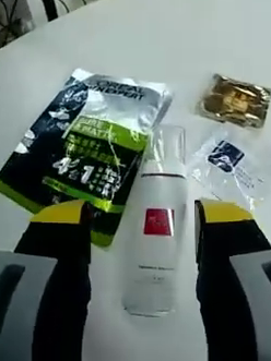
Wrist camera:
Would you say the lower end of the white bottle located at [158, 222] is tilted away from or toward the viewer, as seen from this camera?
toward

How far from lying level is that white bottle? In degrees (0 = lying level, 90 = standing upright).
2°

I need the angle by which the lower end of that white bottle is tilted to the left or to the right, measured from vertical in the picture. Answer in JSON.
{"direction": "left", "degrees": 6}

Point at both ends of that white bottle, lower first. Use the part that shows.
[147, 315] and [166, 125]

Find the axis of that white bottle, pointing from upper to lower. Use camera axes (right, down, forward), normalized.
(-0.14, 0.88, -0.45)

